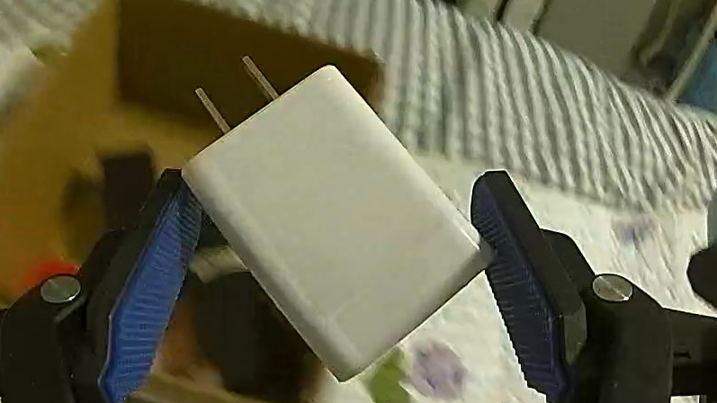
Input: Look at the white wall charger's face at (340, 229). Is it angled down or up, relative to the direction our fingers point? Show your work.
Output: Normal (right, down, forward): (0.13, -0.10, -0.99)
Fingers: (-0.05, -0.53, 0.85)
Result: Up.
